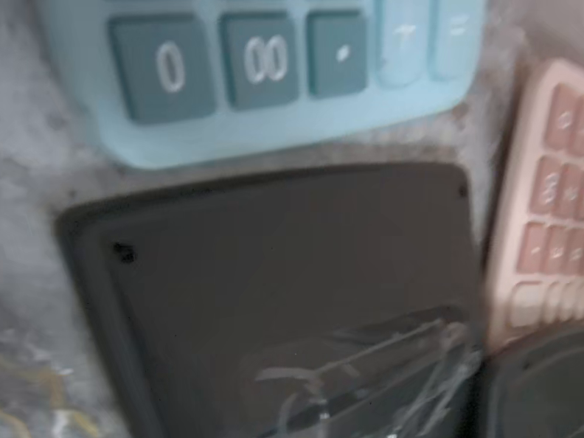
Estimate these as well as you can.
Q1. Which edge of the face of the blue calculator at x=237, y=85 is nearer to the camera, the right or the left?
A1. the left edge

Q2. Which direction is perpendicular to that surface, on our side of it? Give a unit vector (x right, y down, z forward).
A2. [0.60, 0.21, -0.77]

